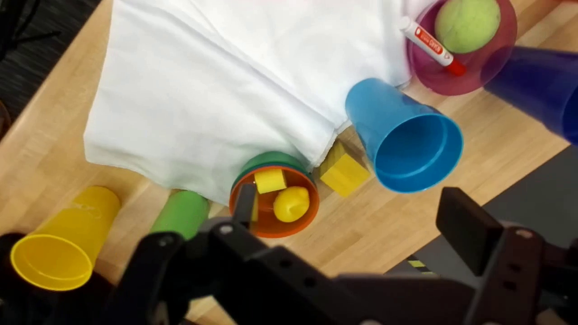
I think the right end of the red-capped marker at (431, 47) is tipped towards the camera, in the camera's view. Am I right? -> no
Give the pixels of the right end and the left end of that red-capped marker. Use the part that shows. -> (462, 74) and (401, 20)
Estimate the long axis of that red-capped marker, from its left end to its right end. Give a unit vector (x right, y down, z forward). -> (0.75, 0.21, 0.62)
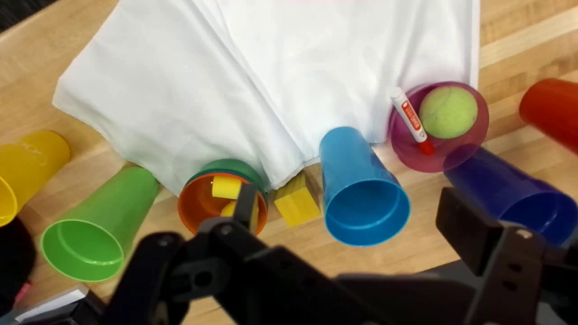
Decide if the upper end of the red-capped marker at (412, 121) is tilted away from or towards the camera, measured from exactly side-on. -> towards
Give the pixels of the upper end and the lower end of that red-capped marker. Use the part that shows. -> (393, 88) and (430, 154)
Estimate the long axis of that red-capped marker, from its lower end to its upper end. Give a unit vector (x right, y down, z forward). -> (-0.56, -0.45, -0.69)
